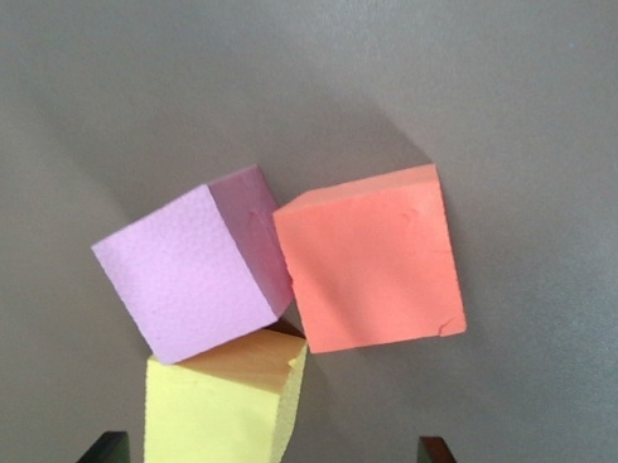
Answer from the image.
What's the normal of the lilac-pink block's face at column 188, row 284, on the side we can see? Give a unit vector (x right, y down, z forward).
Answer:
x=-0.20, y=0.22, z=-0.96
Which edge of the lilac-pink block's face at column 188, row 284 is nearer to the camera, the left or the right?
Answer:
right
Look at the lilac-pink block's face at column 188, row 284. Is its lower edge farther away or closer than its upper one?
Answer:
farther away
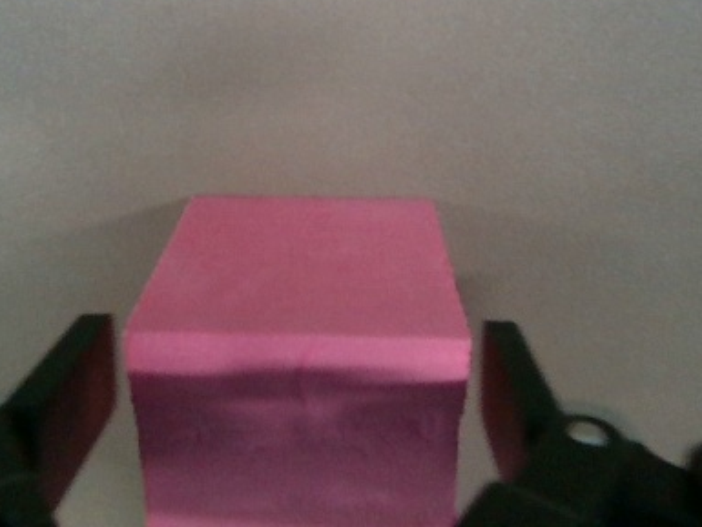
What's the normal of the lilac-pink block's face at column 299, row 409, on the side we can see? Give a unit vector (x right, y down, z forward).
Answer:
x=0.00, y=0.51, z=-0.86
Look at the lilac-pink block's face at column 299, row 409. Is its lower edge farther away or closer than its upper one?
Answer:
farther away
